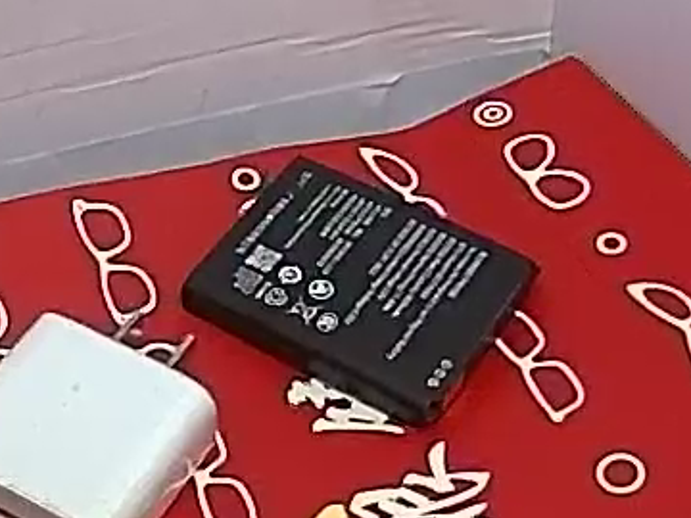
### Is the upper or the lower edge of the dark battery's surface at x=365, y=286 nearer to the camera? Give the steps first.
Normal (right, down, forward): (-0.04, -0.70, -0.71)
Result: Lower.

